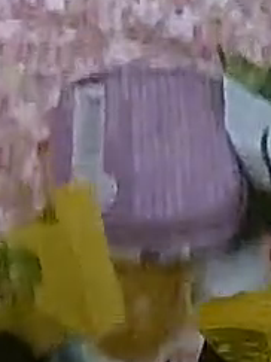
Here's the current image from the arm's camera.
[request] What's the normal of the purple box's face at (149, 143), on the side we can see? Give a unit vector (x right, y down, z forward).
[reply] (-0.03, -0.68, -0.73)
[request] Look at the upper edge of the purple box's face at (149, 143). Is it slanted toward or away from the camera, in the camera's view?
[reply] Away.
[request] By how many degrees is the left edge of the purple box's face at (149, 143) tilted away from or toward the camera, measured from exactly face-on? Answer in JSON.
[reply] {"direction": "away", "degrees": 1}
